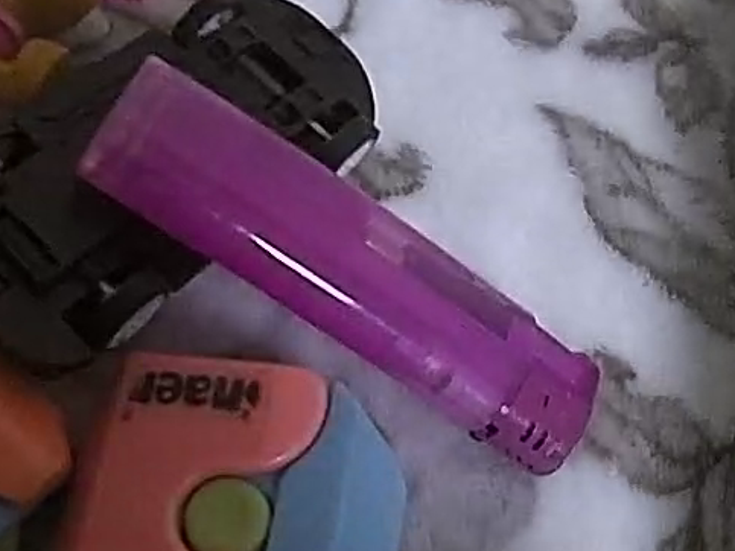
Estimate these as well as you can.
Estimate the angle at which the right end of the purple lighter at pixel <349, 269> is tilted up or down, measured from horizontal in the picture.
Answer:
34 degrees down.
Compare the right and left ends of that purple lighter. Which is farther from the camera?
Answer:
The right end.
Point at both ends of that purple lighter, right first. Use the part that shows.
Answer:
<584, 431> and <107, 115>
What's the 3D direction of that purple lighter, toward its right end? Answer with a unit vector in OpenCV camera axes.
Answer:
(0.80, 0.53, 0.28)
